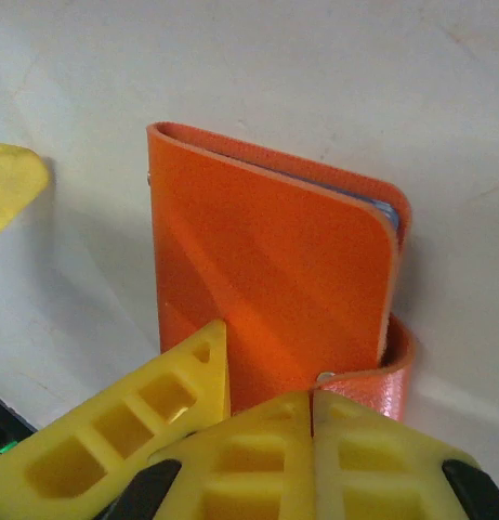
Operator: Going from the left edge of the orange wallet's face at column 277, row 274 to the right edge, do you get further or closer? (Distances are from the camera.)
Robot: Closer
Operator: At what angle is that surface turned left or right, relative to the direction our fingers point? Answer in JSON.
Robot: {"direction": "left", "degrees": 30}
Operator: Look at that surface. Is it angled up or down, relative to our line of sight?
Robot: Down
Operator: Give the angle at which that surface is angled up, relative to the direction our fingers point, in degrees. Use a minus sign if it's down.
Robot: 5
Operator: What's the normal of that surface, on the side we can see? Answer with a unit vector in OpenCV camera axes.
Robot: x=-0.61, y=0.31, z=-0.73
